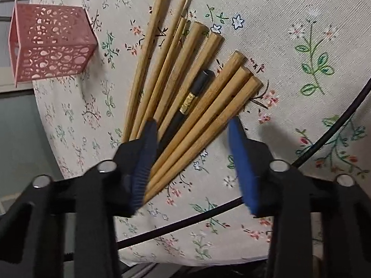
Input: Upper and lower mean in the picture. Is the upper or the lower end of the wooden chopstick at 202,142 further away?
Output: lower
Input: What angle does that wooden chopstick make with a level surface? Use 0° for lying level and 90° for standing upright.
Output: 0°
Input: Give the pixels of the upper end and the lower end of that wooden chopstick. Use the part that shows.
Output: 258,78 and 143,201
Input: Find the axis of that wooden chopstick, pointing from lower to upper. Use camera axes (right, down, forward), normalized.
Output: [0.49, -0.58, -0.66]
